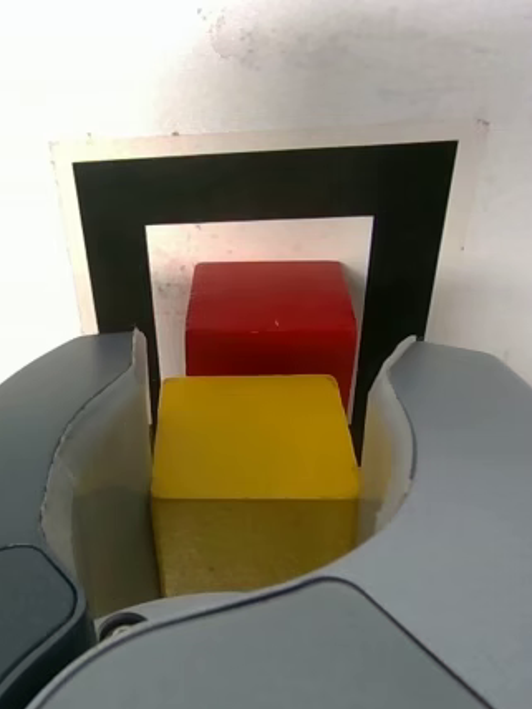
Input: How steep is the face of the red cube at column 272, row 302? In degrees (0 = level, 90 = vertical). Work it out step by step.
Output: Normal (right, down, forward): [0.02, -0.85, -0.53]
Up: [0.02, 0.53, -0.85]
Result: 90°
